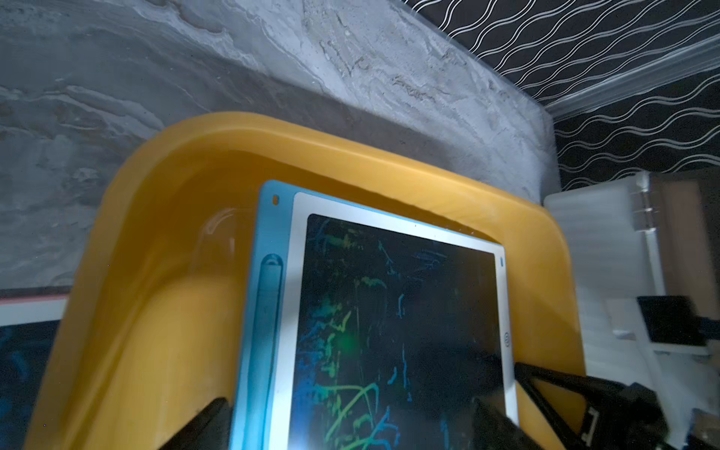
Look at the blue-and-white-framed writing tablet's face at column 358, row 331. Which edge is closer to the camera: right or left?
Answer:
left
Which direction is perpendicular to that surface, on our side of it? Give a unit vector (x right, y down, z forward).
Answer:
[0.57, -0.10, -0.82]
